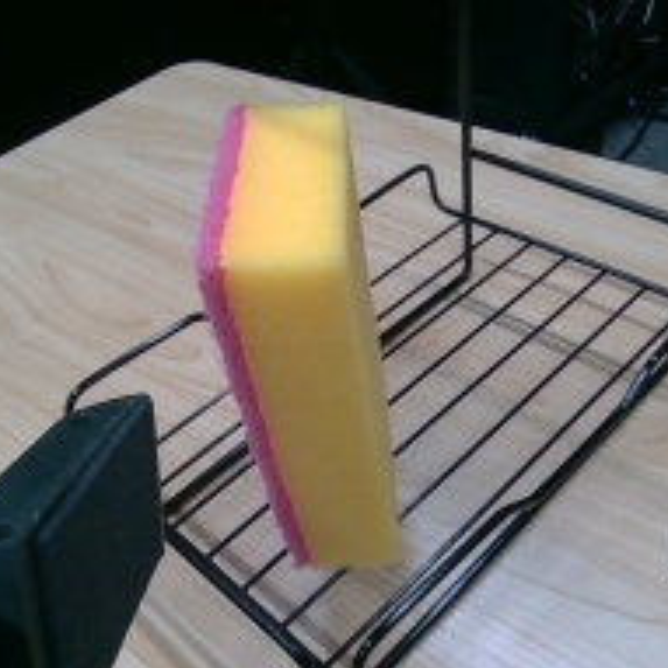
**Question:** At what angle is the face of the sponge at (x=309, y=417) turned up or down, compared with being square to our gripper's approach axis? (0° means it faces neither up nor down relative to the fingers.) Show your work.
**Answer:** Normal (right, down, forward): x=-0.09, y=0.66, z=-0.75
Fingers: x=0.03, y=-0.20, z=0.98
Result: 30° down

